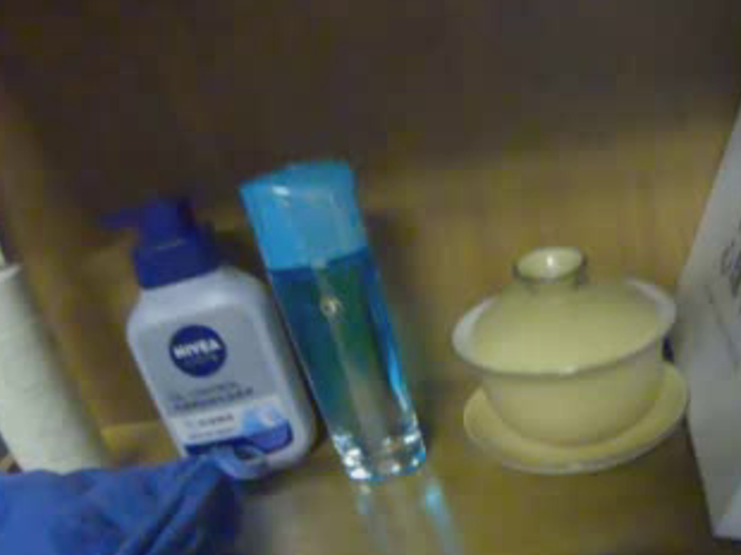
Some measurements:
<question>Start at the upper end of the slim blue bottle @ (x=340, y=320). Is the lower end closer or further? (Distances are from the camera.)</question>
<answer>further</answer>
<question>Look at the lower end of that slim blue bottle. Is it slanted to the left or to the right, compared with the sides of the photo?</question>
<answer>right</answer>
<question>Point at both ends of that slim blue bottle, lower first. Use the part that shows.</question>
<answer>(x=390, y=475) and (x=298, y=163)</answer>
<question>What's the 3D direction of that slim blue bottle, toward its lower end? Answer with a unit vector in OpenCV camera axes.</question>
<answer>(0.21, 0.91, 0.37)</answer>
